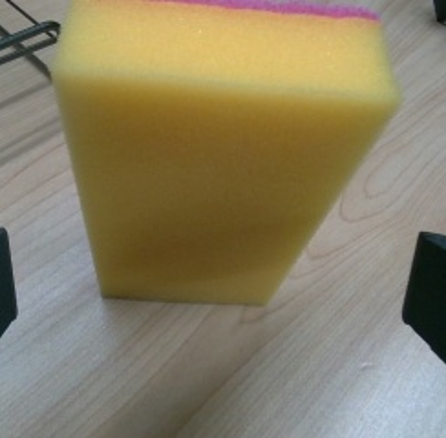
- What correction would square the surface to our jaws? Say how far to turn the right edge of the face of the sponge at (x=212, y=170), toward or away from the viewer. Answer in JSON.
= {"turn": "away", "degrees": 3}
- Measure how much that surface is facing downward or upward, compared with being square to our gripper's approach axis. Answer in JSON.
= {"direction": "down", "degrees": 38}
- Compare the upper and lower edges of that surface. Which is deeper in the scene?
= The lower edge.
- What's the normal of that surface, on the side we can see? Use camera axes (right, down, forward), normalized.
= (0.02, 0.83, -0.56)
